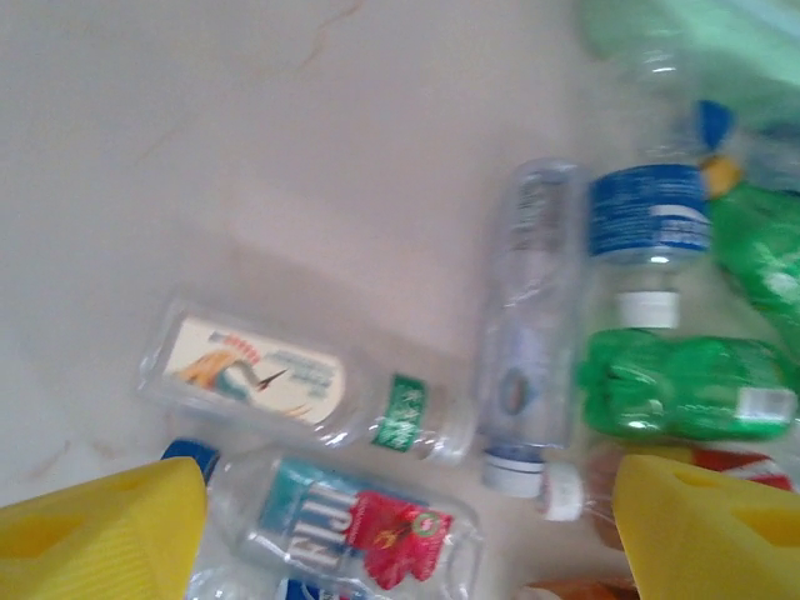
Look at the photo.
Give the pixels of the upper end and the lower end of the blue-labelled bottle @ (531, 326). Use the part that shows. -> (548, 158) and (513, 495)
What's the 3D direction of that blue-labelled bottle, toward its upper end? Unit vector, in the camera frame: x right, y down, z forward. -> (0.13, -0.99, 0.10)
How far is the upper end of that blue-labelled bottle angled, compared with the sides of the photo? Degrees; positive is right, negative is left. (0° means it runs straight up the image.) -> 6
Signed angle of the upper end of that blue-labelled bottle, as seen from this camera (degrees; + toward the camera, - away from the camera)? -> -5
